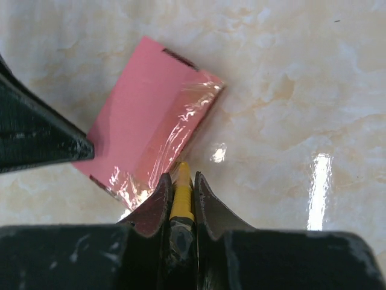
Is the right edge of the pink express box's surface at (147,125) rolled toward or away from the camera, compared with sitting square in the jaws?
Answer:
Toward the camera.
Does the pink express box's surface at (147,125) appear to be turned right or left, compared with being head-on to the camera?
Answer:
Left.
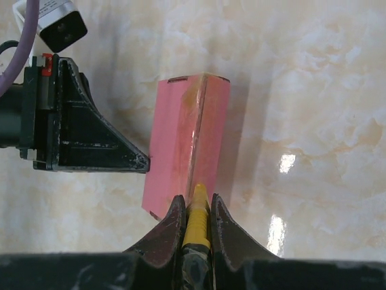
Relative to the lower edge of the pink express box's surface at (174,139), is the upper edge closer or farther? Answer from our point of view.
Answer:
Farther.
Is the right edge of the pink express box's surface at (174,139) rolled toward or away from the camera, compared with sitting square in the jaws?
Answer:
Toward the camera.
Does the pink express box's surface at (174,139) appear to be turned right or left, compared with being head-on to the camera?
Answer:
Left.
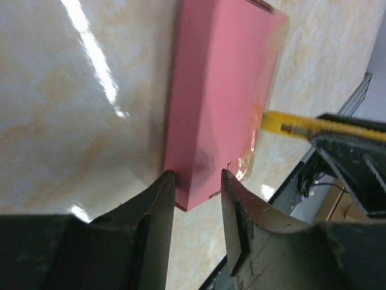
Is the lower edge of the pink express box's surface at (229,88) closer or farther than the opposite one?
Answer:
Farther.
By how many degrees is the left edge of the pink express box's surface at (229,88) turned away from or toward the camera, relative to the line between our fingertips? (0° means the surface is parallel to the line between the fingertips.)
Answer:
49 degrees toward the camera.
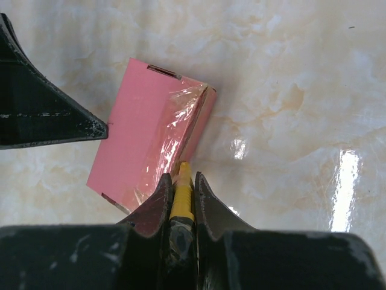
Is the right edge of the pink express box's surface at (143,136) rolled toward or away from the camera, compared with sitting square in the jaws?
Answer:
Toward the camera.
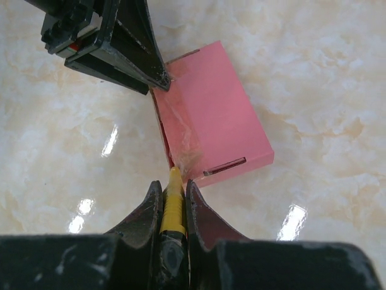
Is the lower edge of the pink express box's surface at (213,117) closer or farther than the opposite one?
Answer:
Closer.
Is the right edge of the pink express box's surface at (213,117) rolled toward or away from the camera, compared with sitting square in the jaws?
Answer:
Toward the camera.
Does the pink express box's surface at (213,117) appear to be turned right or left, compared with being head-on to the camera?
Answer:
Left.
